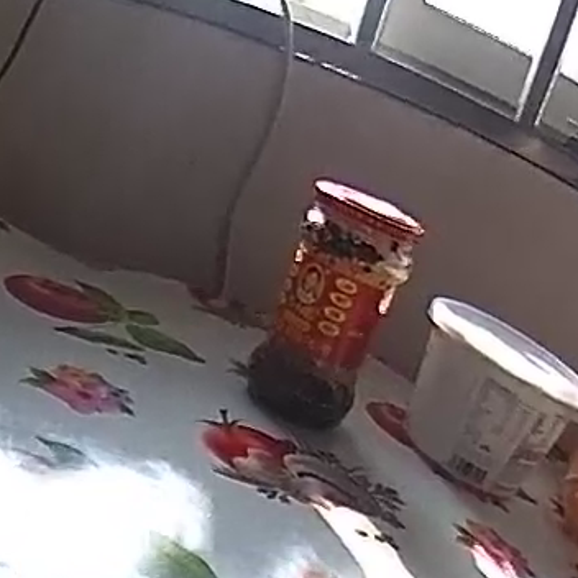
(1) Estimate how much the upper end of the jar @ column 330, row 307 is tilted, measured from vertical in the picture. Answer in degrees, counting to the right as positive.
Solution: 21
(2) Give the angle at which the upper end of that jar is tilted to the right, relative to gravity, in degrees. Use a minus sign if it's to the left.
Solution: -1
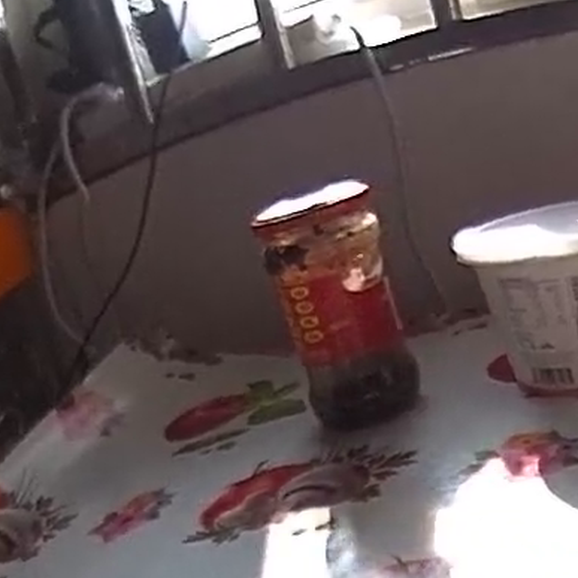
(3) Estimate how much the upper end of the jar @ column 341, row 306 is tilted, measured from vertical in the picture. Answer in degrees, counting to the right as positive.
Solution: -16
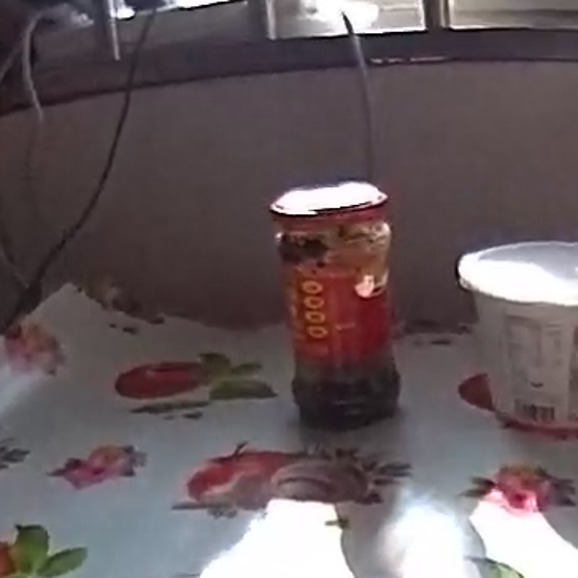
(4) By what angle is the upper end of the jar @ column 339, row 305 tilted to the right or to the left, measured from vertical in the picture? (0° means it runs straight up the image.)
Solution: 6° left
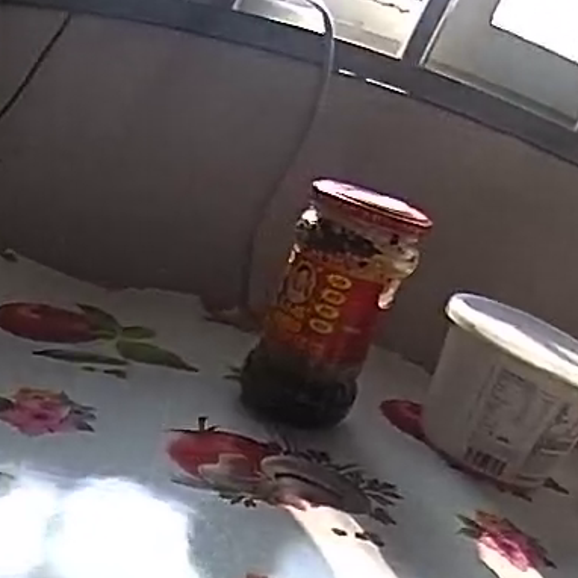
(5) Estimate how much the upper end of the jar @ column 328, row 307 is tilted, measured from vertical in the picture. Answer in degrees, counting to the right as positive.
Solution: 22
